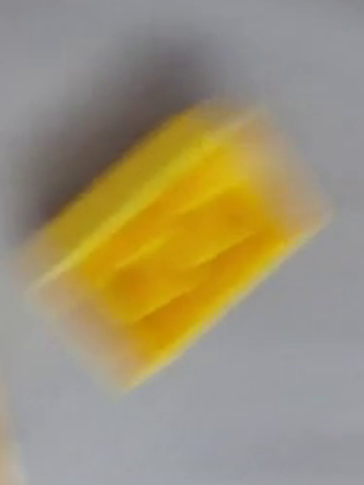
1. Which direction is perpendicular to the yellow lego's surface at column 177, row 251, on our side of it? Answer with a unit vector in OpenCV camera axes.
(0.43, 0.27, -0.86)
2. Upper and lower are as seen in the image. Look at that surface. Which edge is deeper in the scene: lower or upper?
the lower edge
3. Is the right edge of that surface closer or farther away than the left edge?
farther away
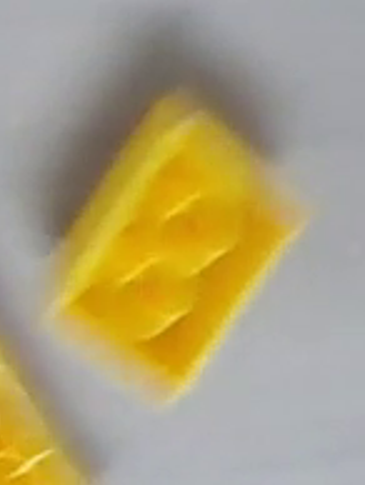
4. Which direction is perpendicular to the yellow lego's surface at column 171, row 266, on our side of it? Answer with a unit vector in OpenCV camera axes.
(0.17, 0.38, -0.91)
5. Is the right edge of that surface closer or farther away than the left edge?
farther away
